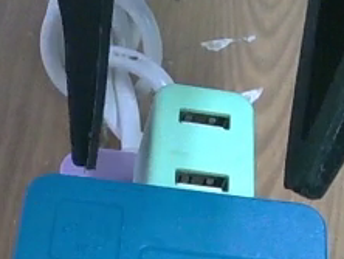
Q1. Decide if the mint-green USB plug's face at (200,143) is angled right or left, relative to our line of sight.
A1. Right.

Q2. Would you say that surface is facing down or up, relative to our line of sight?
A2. Up.

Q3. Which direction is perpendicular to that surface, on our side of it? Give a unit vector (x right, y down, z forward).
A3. (0.16, -0.61, -0.77)

